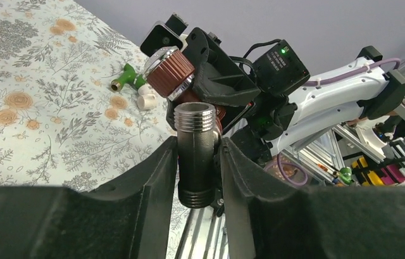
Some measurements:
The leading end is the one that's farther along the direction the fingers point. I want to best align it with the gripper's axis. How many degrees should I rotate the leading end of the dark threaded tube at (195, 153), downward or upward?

turn it down by 49 degrees

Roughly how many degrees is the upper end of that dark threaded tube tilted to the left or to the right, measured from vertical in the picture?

0 degrees

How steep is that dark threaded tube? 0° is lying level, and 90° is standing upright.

45 degrees

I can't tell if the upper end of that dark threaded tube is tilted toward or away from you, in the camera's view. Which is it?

toward

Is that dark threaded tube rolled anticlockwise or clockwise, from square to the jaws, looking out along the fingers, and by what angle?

0 degrees

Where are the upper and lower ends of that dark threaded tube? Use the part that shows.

(195, 102) and (196, 208)

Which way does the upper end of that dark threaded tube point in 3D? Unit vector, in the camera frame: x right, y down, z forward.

[0.00, -0.97, -0.23]

